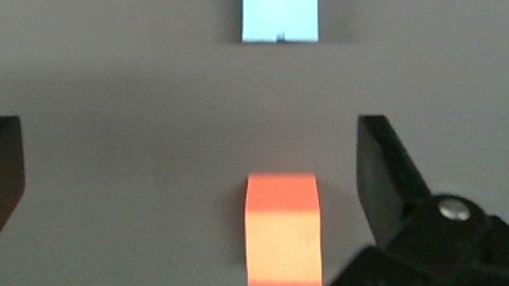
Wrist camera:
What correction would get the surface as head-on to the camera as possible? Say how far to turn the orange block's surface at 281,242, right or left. Turn it right by 1°.
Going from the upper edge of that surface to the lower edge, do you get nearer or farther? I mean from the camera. Farther.
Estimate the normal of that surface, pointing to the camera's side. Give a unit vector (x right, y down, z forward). (-0.05, 0.36, -0.93)
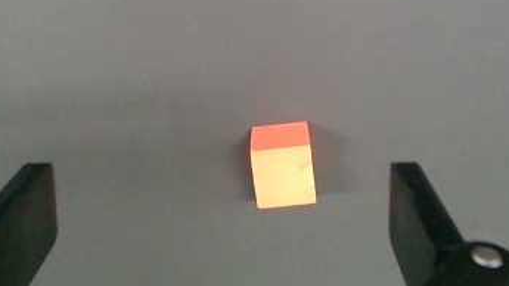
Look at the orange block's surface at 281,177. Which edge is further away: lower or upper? Lower.
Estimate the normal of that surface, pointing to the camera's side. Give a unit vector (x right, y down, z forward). (-0.04, 0.38, -0.93)
